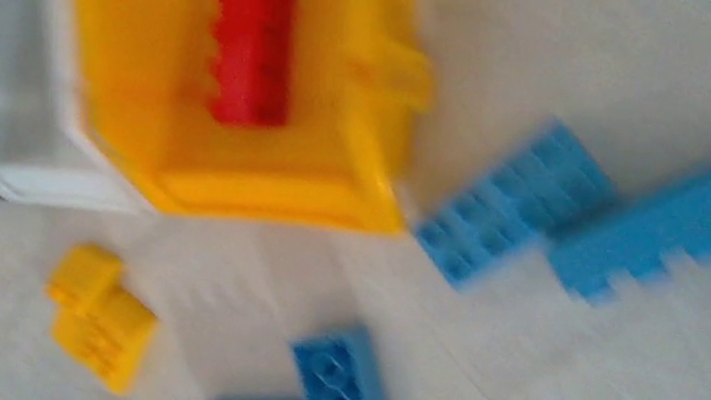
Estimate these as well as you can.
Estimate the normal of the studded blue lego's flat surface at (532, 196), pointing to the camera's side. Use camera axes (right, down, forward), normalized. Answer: x=-0.34, y=0.04, z=-0.94
